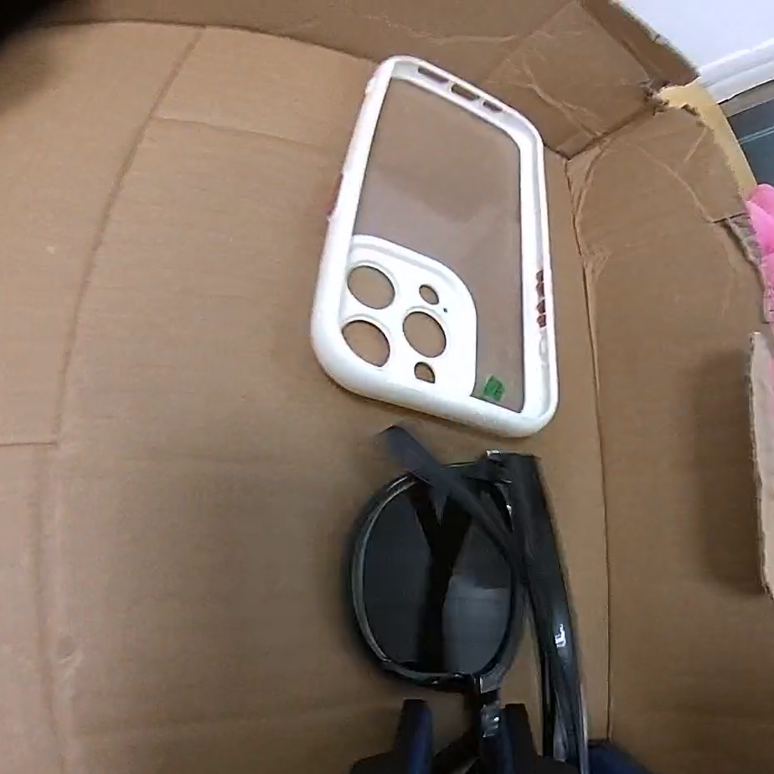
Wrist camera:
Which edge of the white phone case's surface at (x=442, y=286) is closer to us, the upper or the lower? the lower edge
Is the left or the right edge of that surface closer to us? the left edge
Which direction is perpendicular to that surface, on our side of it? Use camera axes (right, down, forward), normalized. x=0.46, y=-0.36, z=-0.81
